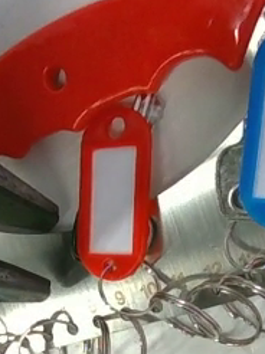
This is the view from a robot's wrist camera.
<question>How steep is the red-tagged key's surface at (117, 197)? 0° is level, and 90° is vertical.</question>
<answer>9°</answer>
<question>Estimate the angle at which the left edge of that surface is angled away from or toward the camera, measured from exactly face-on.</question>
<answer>22° away from the camera</answer>
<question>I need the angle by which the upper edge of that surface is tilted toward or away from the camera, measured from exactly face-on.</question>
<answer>4° away from the camera</answer>
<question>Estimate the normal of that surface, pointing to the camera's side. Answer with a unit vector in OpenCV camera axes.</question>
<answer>[-0.36, -0.10, -0.93]</answer>
